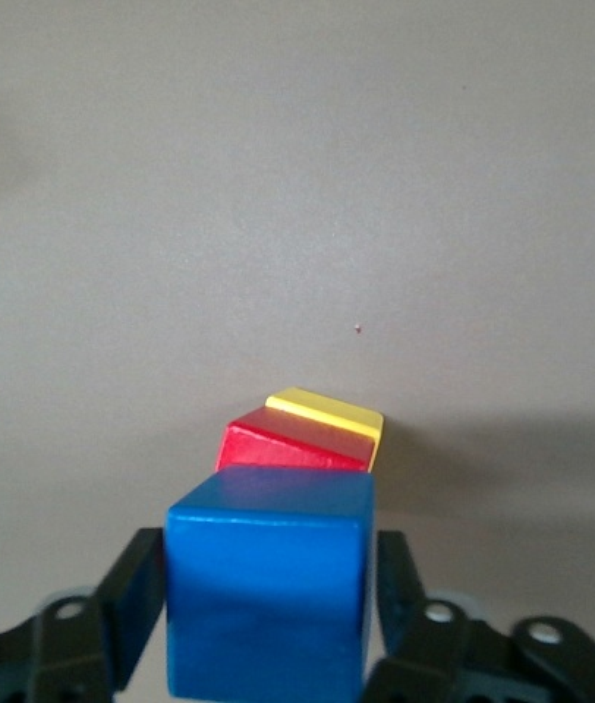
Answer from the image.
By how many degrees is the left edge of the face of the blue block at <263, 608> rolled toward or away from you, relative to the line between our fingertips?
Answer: 7 degrees away from me
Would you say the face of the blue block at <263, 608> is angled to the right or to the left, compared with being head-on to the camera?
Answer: to the left
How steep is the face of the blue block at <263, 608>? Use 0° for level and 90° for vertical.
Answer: 3 degrees
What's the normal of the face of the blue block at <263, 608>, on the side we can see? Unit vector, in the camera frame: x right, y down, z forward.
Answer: [-0.14, -0.01, -0.99]
